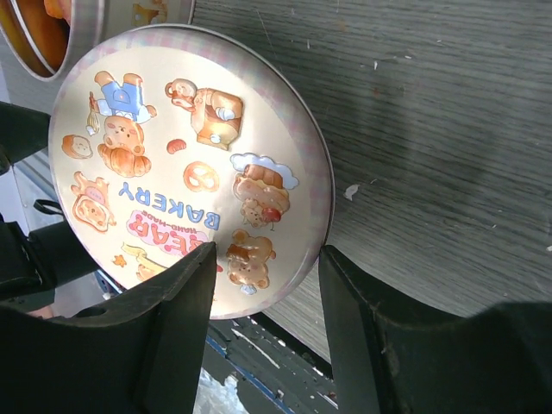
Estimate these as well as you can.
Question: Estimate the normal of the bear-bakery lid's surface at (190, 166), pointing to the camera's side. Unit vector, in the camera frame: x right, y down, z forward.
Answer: x=-0.26, y=0.40, z=-0.88

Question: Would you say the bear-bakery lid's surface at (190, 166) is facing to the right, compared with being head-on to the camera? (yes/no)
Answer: no

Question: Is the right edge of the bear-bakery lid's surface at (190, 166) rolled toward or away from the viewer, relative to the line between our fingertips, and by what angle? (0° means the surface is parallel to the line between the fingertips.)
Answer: toward by 16 degrees

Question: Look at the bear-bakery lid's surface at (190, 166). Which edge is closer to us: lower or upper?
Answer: upper

